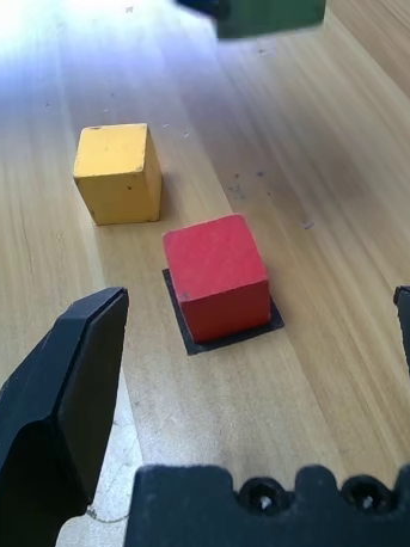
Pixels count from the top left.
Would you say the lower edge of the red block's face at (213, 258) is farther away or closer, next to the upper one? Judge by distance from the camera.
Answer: closer
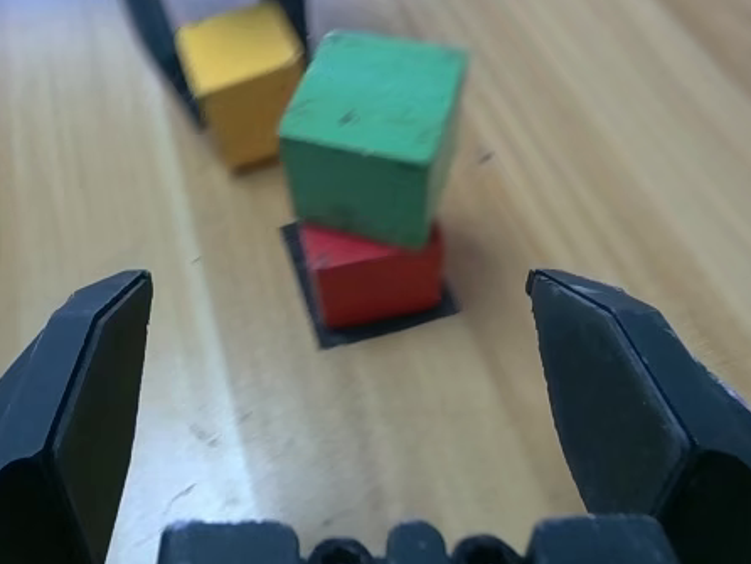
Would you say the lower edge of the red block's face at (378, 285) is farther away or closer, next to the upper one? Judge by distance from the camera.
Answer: farther away
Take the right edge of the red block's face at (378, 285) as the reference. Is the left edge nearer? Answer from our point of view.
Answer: yes
